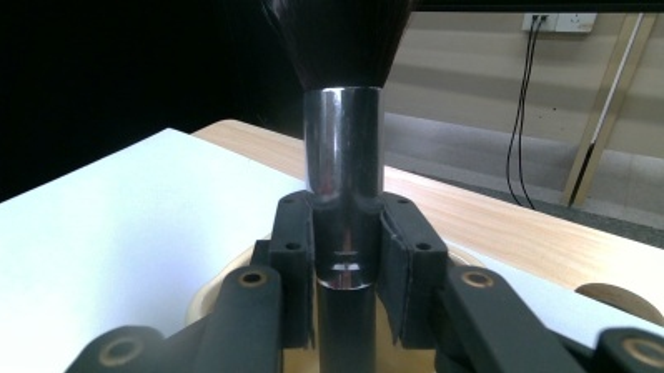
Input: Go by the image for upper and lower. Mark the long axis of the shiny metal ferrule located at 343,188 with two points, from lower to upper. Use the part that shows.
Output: 347,288 and 340,87
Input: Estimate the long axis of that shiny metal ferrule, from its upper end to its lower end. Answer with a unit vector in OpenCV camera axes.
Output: (0.04, 0.98, 0.19)
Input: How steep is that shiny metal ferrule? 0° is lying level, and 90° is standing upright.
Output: 69 degrees.
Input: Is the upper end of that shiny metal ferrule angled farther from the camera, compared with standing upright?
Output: Yes.
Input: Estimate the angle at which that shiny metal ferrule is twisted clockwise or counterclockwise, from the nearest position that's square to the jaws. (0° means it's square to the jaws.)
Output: 4 degrees counterclockwise.
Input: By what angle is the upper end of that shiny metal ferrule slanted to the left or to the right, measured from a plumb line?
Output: 1 degree to the left.
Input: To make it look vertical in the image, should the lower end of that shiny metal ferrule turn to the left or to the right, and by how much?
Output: Turn it 2 degrees to the left.
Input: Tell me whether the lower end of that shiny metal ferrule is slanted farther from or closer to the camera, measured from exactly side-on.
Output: Farther from the camera.
